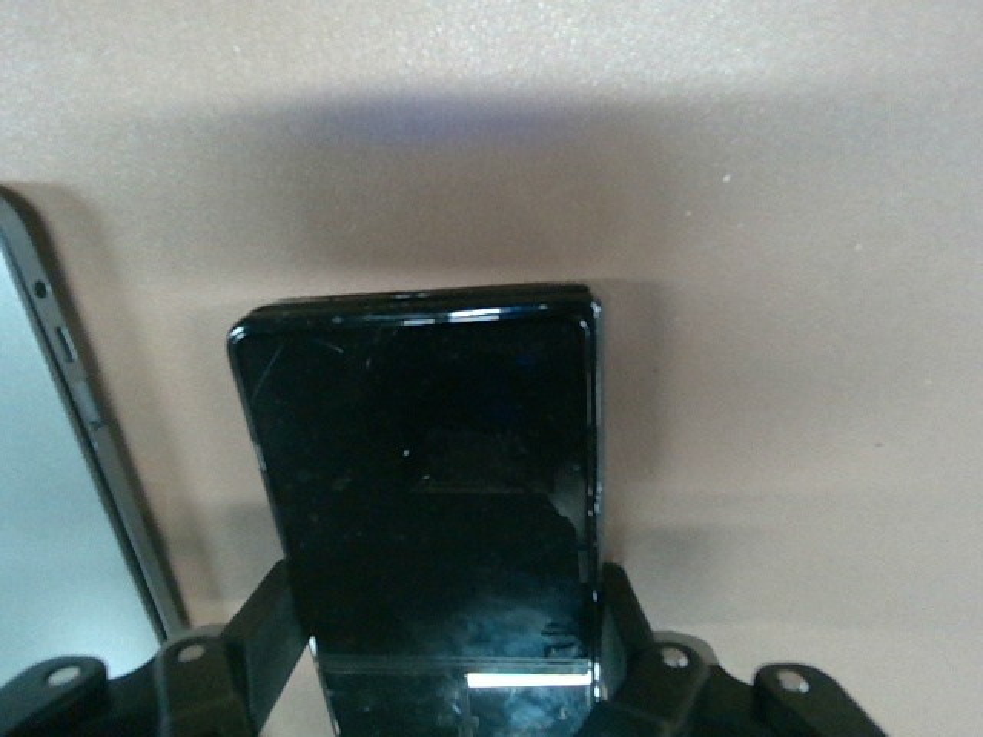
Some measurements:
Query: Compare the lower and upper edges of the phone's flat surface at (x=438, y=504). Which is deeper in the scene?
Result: lower
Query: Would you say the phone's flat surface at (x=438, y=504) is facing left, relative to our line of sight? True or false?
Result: true
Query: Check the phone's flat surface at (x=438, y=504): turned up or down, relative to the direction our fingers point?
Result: down
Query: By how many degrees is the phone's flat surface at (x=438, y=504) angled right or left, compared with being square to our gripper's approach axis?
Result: 5° left
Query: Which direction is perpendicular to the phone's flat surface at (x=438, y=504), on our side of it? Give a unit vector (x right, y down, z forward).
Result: [-0.07, 0.36, -0.93]
